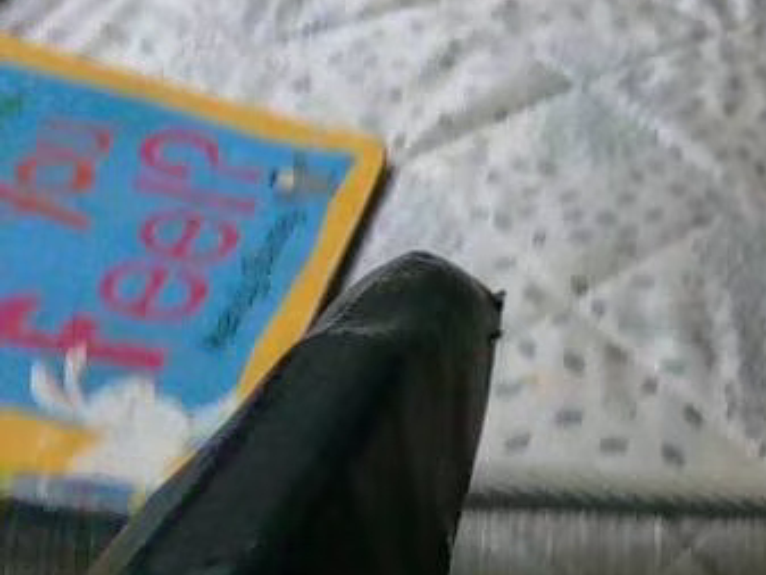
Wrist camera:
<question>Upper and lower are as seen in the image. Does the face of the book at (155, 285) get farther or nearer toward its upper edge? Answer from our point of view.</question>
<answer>farther</answer>
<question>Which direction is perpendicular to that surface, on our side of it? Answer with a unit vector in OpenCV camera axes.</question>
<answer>[0.09, -0.70, -0.71]</answer>
